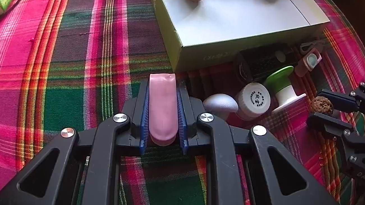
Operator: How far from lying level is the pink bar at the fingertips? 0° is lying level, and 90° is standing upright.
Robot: 2 degrees
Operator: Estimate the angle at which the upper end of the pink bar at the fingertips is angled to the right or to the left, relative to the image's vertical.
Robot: 1 degree right
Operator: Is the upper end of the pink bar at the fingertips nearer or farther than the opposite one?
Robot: Farther
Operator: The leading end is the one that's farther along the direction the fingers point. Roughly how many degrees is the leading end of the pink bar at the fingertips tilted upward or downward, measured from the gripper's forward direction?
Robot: 39 degrees up
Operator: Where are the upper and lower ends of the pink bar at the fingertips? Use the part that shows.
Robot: (163, 73) and (162, 145)
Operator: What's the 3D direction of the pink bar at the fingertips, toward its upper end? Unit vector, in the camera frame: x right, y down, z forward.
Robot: [-0.04, -0.96, 0.26]
